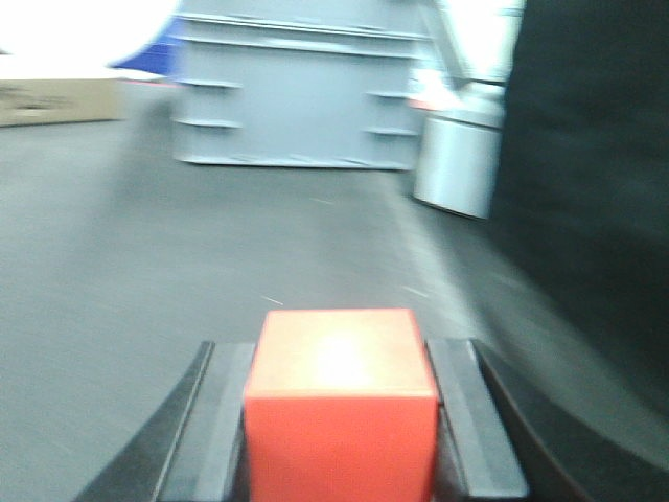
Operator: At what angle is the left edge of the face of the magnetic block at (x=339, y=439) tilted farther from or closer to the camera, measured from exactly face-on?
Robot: 1 degree closer
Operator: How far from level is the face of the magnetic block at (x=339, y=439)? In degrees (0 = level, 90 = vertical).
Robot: 76 degrees
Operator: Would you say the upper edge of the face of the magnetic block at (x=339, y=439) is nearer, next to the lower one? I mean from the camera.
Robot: yes
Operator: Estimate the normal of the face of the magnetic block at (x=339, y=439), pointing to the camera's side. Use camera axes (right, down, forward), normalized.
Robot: [0.01, 0.25, -0.97]
